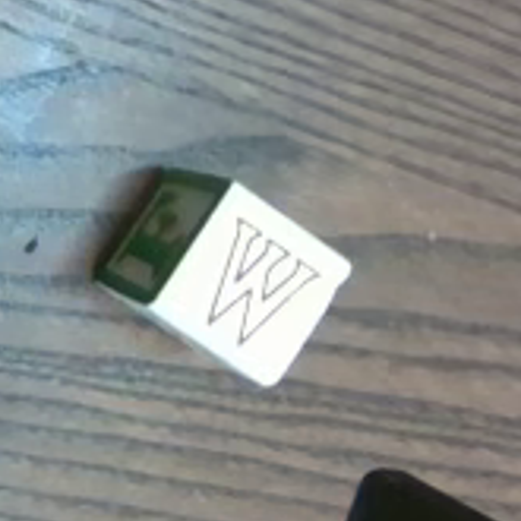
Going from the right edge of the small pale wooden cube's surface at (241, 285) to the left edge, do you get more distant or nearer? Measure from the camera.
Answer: nearer
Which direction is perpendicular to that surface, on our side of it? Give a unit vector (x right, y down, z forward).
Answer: (0.48, 0.15, -0.86)
